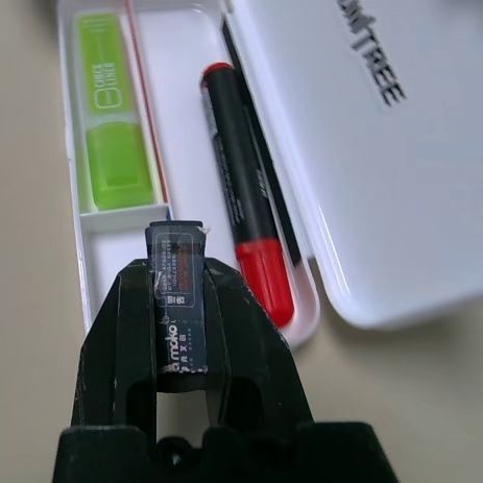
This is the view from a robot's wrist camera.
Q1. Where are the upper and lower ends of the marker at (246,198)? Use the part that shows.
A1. (211,65) and (278,327)

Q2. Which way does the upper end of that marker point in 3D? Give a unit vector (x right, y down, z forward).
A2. (-0.22, -0.91, 0.35)

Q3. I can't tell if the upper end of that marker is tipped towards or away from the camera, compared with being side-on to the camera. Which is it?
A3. Away.

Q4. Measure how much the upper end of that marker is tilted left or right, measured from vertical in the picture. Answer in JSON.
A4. {"direction": "left", "degrees": 14}

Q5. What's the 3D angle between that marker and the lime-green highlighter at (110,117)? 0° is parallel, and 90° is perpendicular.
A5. 1 degree.

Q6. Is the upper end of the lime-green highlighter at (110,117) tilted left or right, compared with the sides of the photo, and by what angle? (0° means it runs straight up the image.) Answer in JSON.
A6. {"direction": "left", "degrees": 8}

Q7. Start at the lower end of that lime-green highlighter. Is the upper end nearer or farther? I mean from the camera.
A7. Farther.

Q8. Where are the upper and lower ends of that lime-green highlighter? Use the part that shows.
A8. (96,13) and (123,207)

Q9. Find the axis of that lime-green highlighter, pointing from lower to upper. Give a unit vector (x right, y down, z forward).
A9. (-0.22, -0.92, 0.33)

